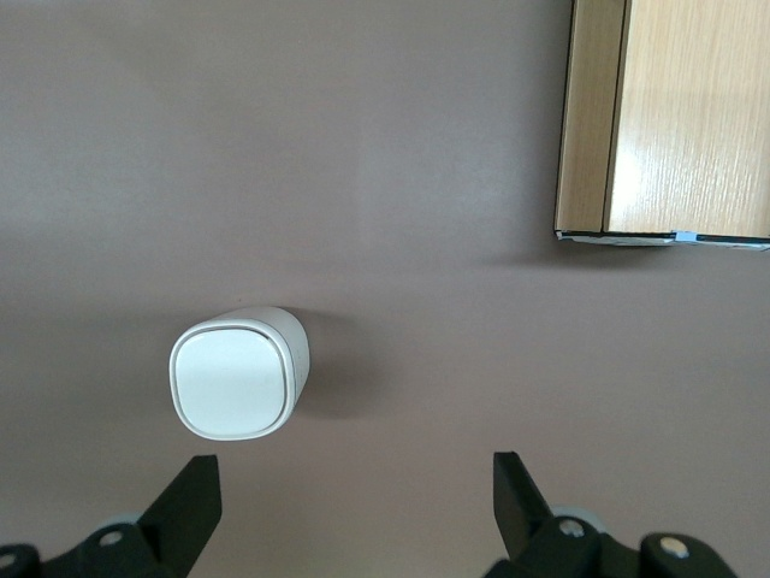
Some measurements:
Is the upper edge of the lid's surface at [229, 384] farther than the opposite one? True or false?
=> false
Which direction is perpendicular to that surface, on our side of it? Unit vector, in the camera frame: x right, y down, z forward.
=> (-0.03, 0.17, -0.98)
